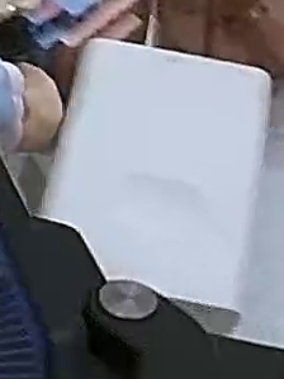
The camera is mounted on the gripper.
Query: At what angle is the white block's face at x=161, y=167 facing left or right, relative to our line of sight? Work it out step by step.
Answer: Normal (right, down, forward): [0.20, -0.45, -0.87]
Result: right by 14 degrees
